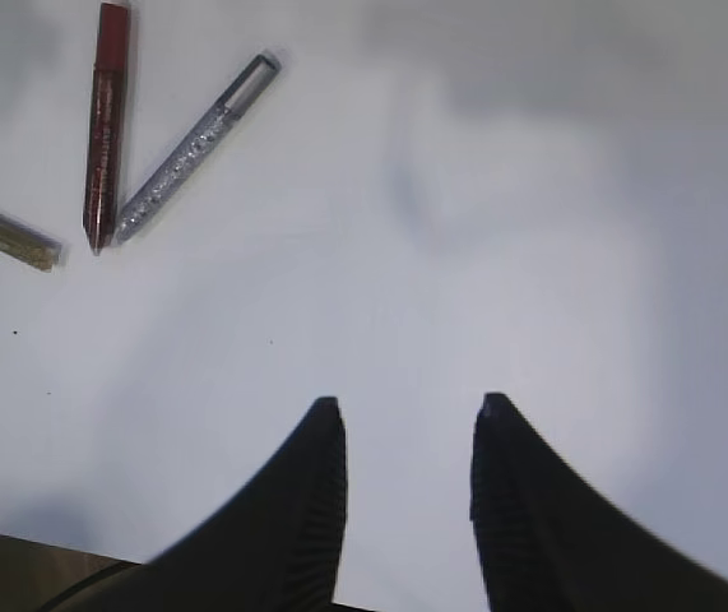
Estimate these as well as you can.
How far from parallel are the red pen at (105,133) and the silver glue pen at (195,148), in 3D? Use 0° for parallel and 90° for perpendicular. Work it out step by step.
Ends: upper (115,4); lower (95,254)
Axis, lower to upper (right, down, forward): x=0.14, y=-0.97, z=-0.19
Other ends: upper (273,59); lower (115,240)
Other axis, lower to upper: x=0.69, y=-0.64, z=-0.35
Result: 38 degrees.
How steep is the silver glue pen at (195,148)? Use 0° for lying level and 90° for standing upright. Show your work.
Ends: upper (273,59); lower (115,240)
Axis, lower to upper (right, down, forward): x=0.69, y=-0.64, z=-0.35
Up: x=-0.29, y=0.20, z=-0.94
Result: 0 degrees.
